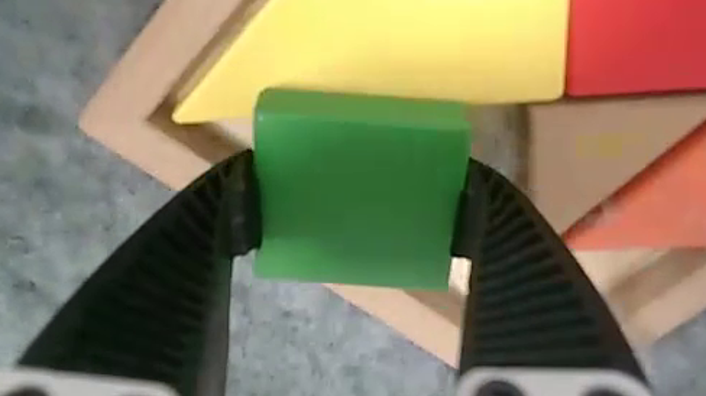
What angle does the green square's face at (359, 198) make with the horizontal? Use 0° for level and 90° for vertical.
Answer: 2 degrees
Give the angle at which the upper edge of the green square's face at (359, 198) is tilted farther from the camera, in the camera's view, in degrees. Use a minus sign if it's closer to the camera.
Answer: -36
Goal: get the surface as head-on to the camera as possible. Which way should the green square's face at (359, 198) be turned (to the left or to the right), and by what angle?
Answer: turn it 3 degrees to the right
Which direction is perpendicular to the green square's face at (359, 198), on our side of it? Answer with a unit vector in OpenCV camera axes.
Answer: (-0.05, 0.58, -0.81)
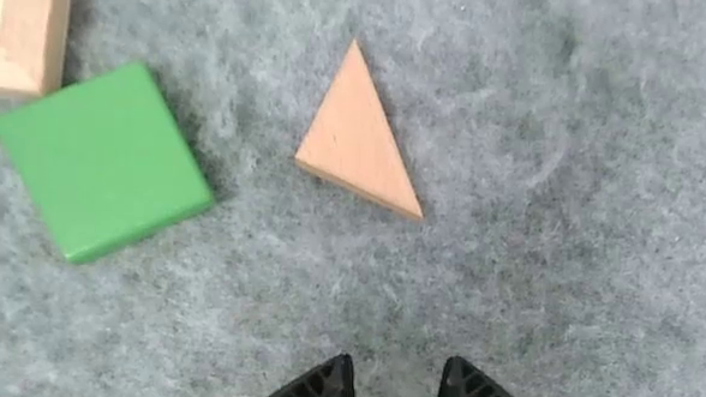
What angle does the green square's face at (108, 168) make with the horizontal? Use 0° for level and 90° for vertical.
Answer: 4 degrees
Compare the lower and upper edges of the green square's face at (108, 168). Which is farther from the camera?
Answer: the upper edge
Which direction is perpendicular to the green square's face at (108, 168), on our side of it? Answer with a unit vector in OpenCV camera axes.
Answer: (0.18, -0.15, -0.97)
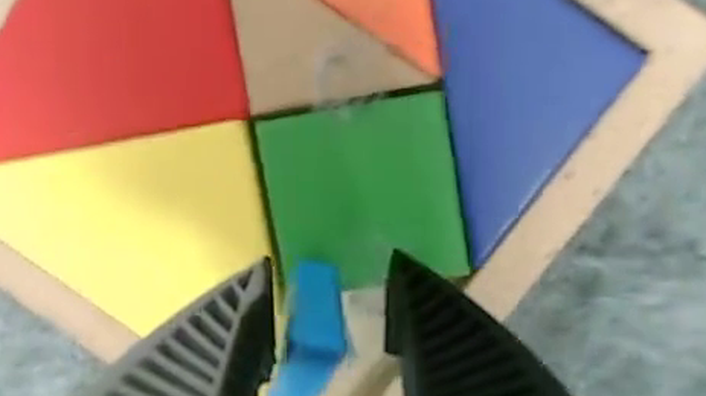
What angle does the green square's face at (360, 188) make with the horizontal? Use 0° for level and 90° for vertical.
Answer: 1 degree
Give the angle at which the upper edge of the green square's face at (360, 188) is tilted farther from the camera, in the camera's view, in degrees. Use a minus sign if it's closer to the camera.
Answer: -13
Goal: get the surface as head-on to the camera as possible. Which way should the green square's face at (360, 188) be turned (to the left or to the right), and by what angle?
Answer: turn it 3 degrees to the right
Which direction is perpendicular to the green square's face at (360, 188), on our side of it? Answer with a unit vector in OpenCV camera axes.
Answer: (-0.06, 0.25, -0.97)
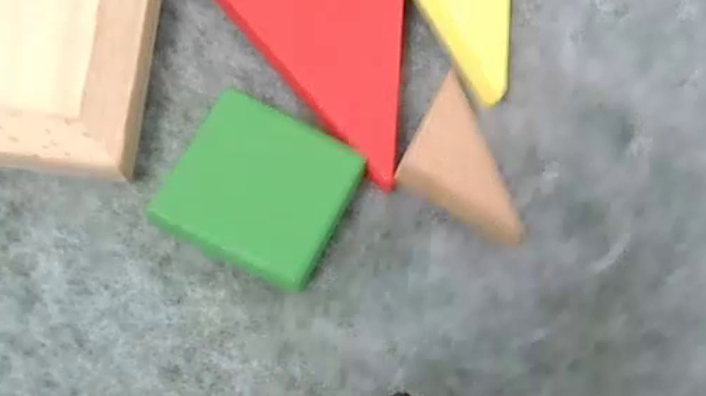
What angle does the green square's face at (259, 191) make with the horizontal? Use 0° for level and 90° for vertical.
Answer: 3 degrees
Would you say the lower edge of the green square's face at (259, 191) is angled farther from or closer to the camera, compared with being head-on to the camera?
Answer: closer to the camera
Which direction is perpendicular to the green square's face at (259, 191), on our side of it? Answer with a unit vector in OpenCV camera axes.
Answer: (0.07, -0.38, -0.92)
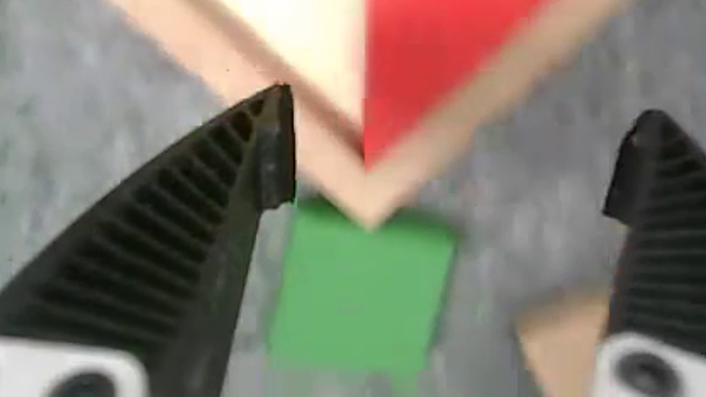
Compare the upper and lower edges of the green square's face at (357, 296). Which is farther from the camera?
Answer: the lower edge
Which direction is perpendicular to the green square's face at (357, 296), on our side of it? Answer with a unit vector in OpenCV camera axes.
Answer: (0.08, 0.49, -0.87)
